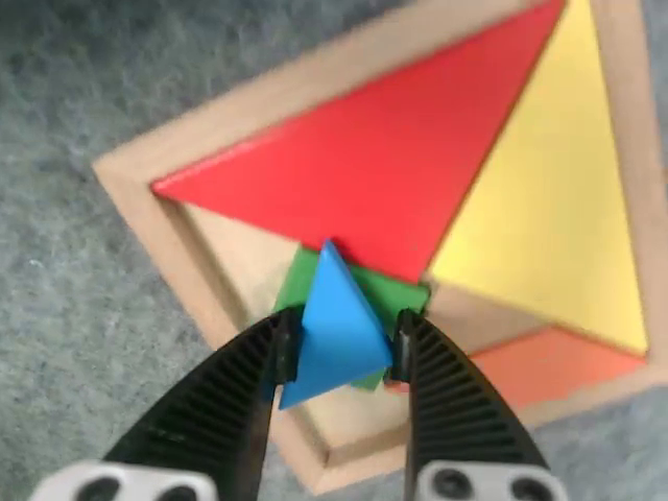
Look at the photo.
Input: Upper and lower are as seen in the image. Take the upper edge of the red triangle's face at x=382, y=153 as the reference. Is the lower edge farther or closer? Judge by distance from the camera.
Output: Farther
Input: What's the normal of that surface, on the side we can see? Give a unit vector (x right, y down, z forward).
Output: [0.05, 0.42, -0.90]
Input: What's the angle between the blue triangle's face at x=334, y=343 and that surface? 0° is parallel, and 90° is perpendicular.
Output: 14 deg
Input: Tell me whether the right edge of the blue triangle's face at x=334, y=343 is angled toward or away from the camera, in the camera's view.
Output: Toward
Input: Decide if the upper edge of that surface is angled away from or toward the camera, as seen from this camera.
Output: Toward
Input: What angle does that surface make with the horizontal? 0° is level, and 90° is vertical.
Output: 15 deg
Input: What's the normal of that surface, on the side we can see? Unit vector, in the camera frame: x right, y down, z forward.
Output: [-0.15, 0.28, -0.95]
